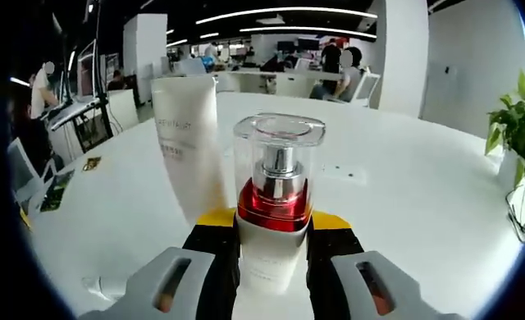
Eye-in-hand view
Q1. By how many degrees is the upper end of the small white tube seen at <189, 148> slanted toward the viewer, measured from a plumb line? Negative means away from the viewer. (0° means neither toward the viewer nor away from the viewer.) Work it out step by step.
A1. Ends: upper <181, 75>; lower <209, 219>
Axis, lower to upper (right, down, forward): x=-0.05, y=-0.89, z=-0.45
Up: x=0.00, y=-0.83, z=-0.55
Result: -7

